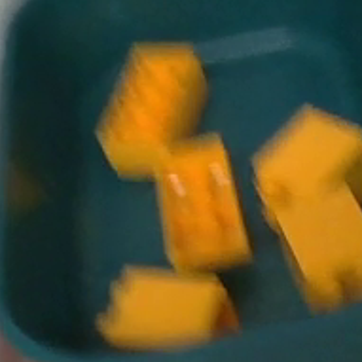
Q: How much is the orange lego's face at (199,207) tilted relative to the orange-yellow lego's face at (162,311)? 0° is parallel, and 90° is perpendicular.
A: 3 degrees
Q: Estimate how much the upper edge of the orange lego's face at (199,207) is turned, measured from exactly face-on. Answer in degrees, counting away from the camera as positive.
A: 42
